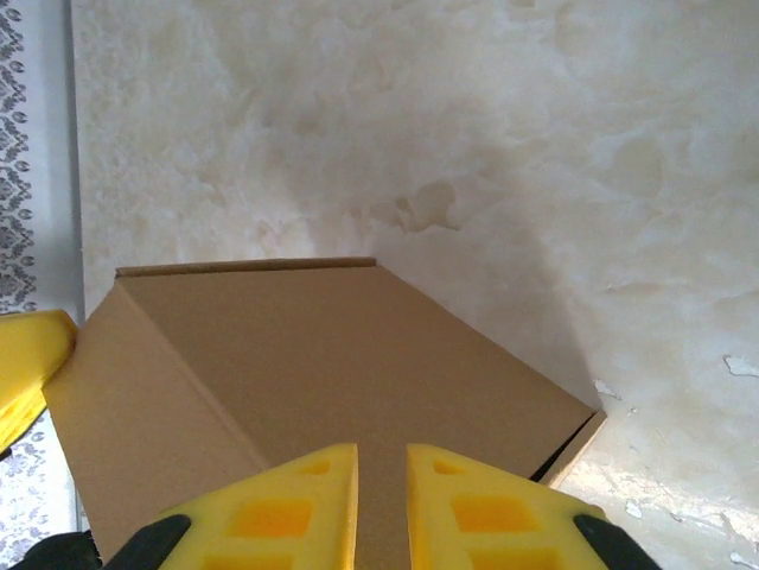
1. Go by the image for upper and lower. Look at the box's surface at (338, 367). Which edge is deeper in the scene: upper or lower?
Upper.
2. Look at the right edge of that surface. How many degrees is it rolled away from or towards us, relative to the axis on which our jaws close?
Away by 21°.
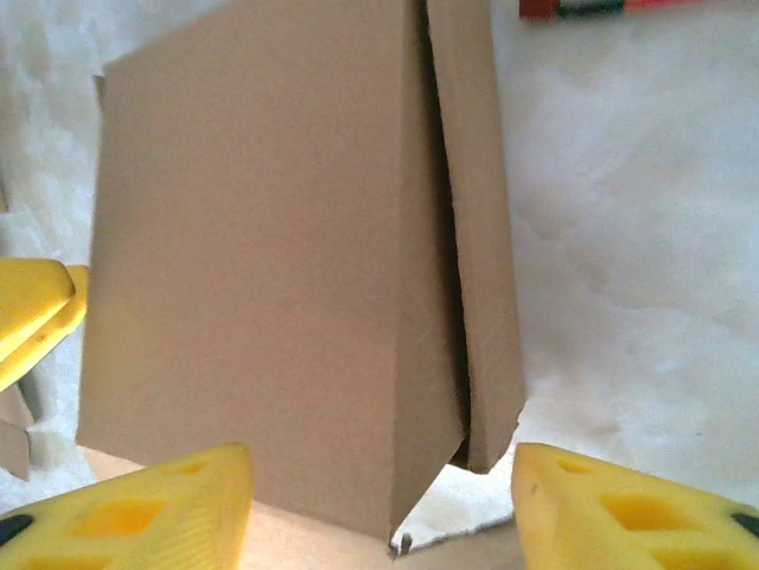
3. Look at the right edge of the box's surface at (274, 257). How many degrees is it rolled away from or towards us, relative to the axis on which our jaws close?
Towards by 33°.
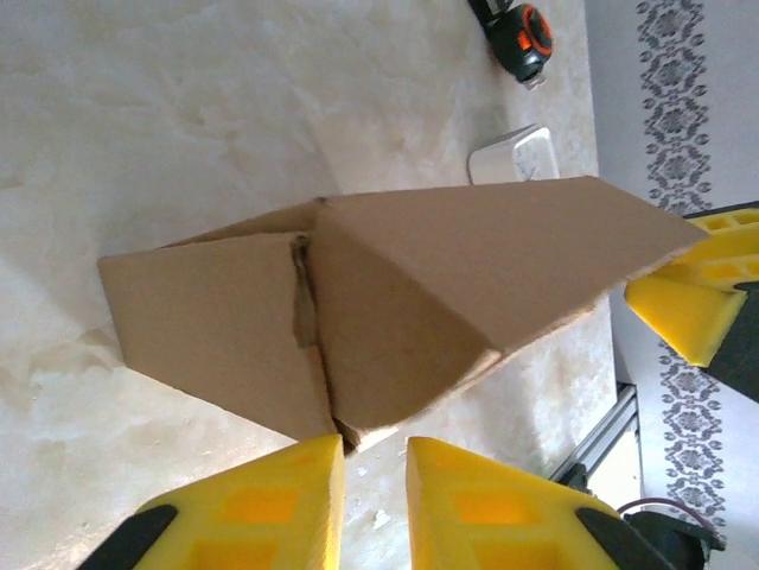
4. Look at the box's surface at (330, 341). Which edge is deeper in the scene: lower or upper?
Lower.
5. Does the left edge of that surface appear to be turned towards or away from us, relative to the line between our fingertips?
Away.
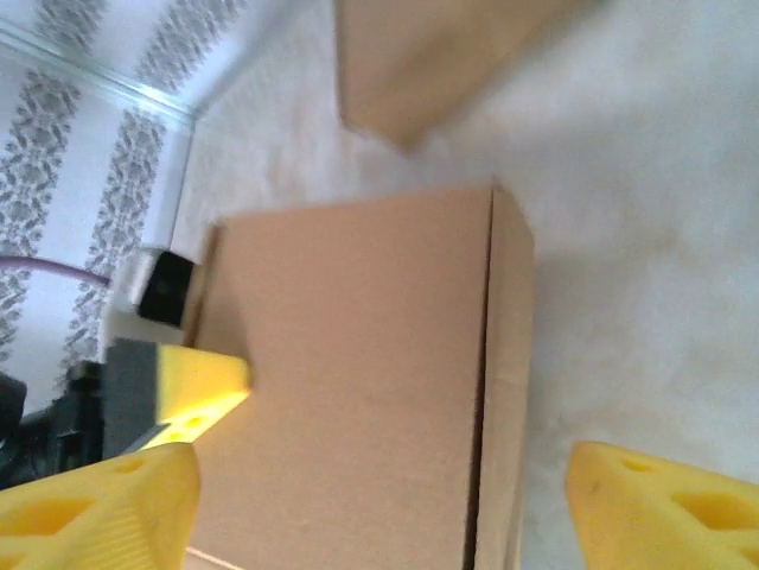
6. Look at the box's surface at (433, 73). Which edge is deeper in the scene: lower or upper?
Lower.
